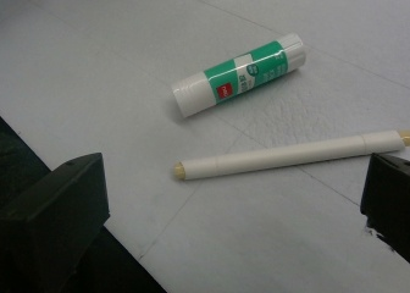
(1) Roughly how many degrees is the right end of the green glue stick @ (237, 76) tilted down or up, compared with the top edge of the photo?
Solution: up by 23 deg
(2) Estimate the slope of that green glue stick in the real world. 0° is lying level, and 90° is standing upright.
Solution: 0 deg
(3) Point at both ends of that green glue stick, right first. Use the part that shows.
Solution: (304, 47) and (175, 102)
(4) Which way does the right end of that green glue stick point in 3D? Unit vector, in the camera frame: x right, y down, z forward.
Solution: (0.92, -0.40, -0.01)
